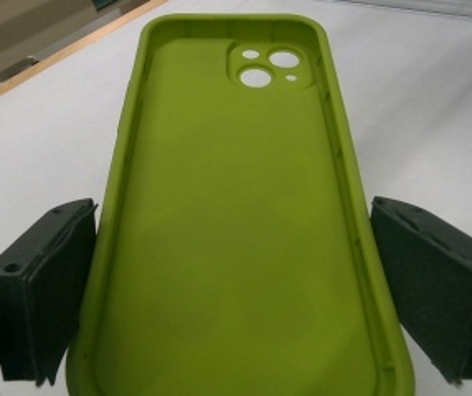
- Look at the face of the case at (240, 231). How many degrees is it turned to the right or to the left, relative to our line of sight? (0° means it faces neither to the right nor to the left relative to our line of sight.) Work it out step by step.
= Normal (right, down, forward): x=0.07, y=-0.54, z=-0.84
Result: To the right by 6°
